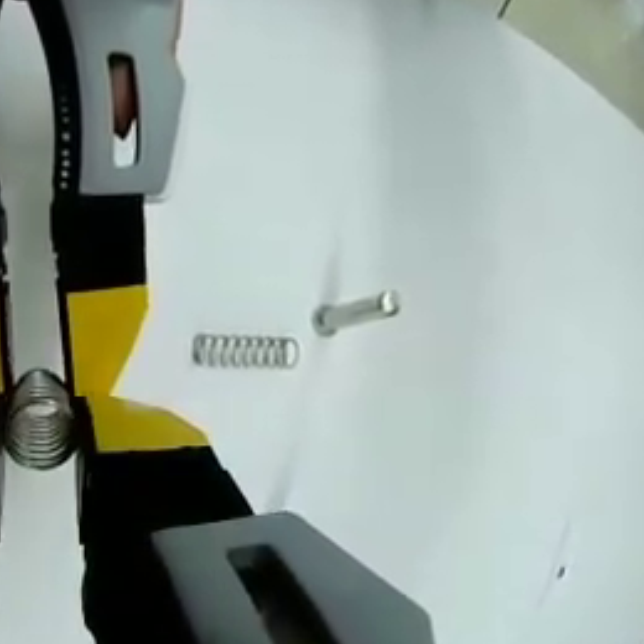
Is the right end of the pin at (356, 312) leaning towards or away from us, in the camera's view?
Towards us
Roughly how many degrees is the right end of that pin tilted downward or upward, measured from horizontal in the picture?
14 degrees upward
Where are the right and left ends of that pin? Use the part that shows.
(398, 301) and (314, 322)
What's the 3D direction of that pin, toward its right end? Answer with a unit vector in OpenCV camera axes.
x=0.52, y=-0.09, z=-0.85
